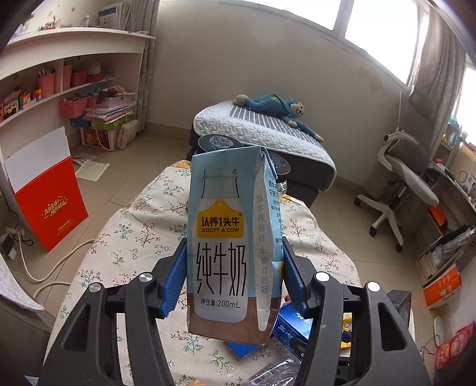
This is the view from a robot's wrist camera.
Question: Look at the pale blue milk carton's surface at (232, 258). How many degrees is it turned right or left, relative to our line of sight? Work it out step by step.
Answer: Normal (right, down, forward): (-0.17, -0.27, -0.95)
Result: Left by 11°

